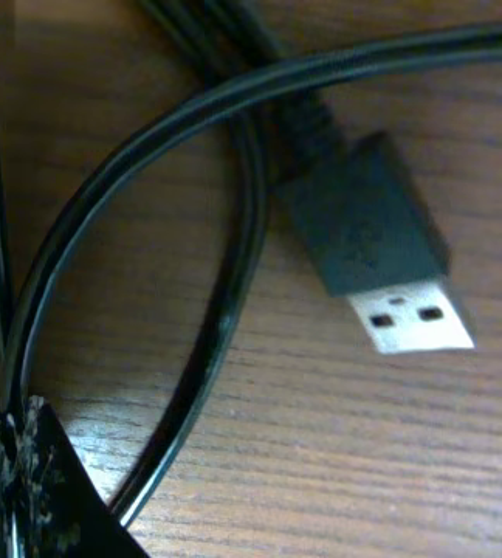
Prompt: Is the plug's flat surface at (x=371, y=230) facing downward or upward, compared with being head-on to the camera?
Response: Downward

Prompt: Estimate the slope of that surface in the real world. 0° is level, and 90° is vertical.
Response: 31 deg

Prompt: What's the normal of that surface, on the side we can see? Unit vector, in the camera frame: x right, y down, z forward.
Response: (-0.16, 0.36, -0.92)

